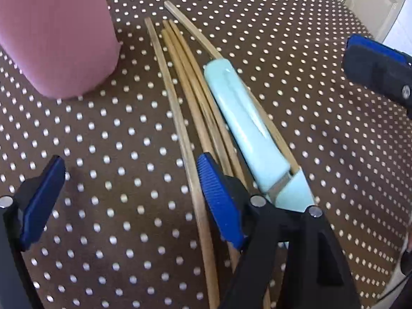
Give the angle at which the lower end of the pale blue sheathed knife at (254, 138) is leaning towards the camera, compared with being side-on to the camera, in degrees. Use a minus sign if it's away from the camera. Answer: 11
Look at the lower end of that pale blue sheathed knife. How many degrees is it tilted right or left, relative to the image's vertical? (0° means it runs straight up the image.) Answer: 27° right
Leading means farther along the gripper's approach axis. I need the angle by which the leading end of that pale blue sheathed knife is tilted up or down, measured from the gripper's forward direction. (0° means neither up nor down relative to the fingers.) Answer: 40° up
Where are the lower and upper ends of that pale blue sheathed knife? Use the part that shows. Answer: (289, 219) and (209, 62)
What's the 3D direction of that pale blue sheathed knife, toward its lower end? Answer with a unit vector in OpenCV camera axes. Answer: (0.41, 0.89, -0.21)
